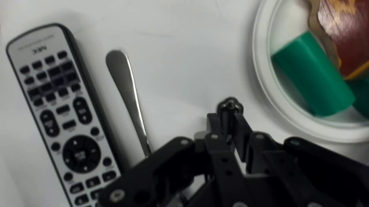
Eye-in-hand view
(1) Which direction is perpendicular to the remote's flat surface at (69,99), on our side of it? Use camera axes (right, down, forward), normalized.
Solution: [0.00, 0.06, -1.00]
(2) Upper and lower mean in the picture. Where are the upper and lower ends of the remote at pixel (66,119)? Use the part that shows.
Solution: (29,26) and (100,204)
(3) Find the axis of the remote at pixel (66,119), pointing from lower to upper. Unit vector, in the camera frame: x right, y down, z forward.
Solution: [-0.34, -0.94, -0.05]
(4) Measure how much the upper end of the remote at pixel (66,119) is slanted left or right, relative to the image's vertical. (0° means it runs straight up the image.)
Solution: 22° left.
